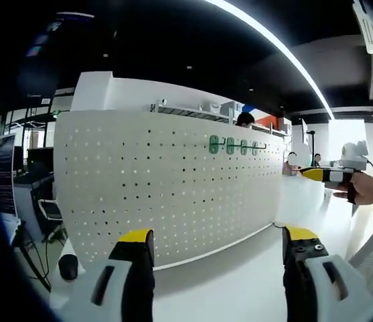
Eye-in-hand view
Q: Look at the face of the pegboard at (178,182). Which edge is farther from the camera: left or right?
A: Right
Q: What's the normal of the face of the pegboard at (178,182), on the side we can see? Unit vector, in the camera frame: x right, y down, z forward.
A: x=0.39, y=0.07, z=-0.92
